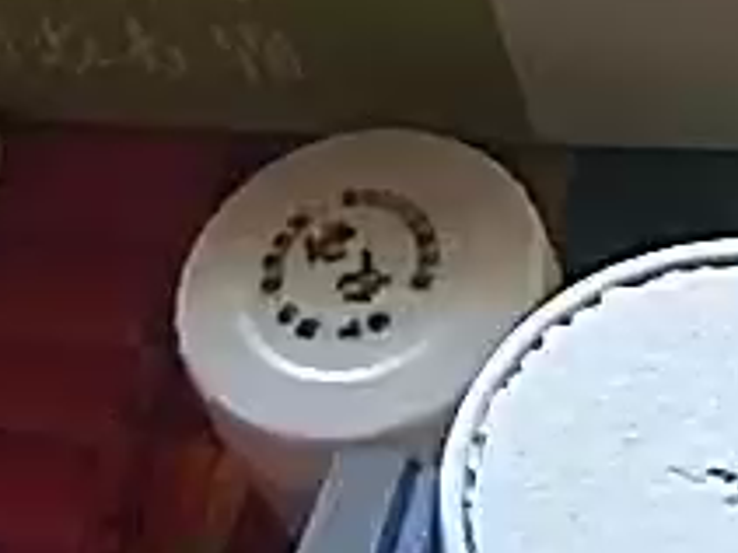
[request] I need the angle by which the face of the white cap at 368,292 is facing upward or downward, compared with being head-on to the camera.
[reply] upward by 36°
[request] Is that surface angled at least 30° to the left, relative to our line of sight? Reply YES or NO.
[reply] NO
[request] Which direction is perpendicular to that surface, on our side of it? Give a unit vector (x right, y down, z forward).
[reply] (-0.27, -0.57, -0.77)
